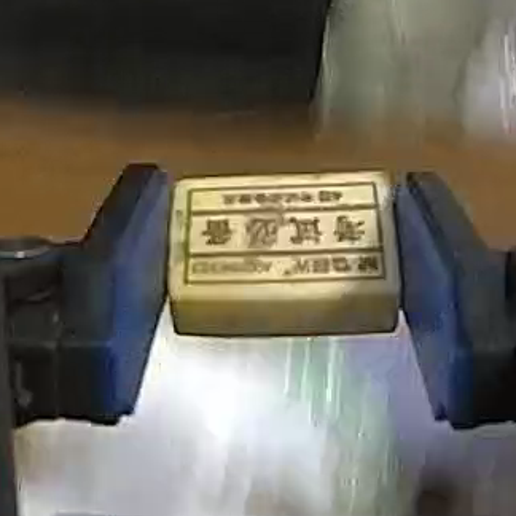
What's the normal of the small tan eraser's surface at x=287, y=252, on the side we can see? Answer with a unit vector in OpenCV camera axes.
x=-0.07, y=-0.53, z=-0.85
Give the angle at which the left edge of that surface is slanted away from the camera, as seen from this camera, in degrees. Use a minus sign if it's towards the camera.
3
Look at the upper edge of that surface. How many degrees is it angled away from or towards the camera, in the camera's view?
32 degrees away
